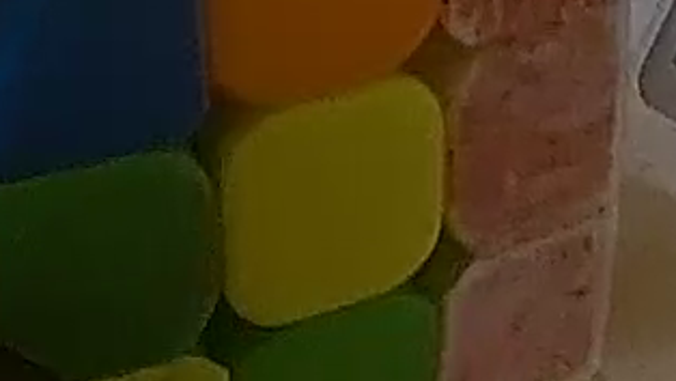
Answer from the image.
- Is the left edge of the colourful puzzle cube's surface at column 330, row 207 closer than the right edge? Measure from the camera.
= yes
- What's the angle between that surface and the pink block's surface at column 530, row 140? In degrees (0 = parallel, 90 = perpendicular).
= 1 degree
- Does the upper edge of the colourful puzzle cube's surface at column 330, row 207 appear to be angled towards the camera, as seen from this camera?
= yes
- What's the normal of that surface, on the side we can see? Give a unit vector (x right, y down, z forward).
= x=0.42, y=0.44, z=-0.79
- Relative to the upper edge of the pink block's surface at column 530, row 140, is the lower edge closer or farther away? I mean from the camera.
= farther away
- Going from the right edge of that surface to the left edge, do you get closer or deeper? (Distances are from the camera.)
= closer
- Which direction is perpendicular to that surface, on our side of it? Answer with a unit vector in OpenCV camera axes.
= x=0.41, y=0.45, z=-0.79
